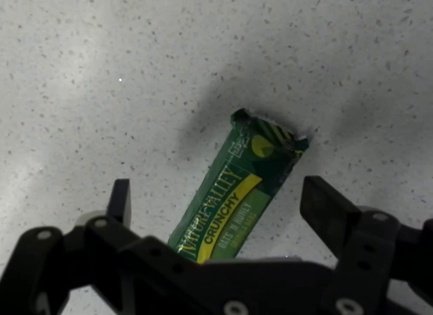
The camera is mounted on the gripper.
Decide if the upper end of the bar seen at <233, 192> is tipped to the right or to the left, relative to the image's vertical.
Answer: right
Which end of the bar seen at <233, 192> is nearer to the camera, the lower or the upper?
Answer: upper
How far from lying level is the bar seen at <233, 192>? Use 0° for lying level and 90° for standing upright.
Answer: 2°
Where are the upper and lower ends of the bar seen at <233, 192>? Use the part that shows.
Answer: <275, 120> and <192, 263>
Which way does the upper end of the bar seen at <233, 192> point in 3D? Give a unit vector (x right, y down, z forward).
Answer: [0.48, -0.87, -0.09]
